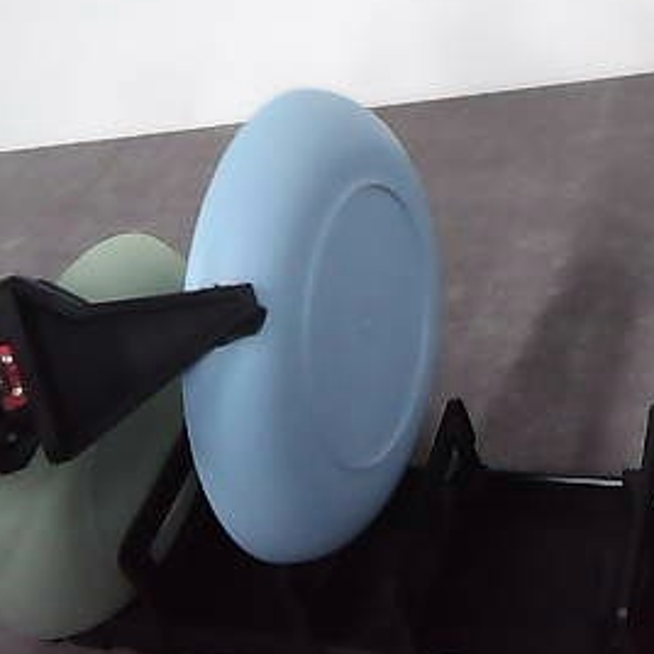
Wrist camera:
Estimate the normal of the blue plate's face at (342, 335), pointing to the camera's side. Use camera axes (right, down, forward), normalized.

[0.85, 0.07, -0.51]

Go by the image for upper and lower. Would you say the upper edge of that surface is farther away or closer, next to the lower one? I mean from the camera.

closer

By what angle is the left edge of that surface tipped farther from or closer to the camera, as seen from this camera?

60° closer to the camera

